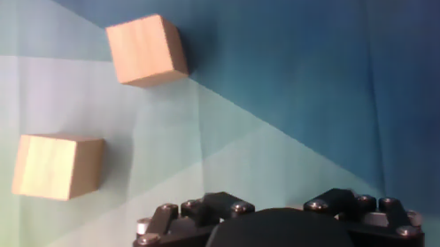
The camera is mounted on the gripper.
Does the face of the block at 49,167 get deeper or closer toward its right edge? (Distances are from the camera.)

Closer.

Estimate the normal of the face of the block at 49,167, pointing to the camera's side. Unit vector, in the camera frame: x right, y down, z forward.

[-0.19, -0.01, -0.98]

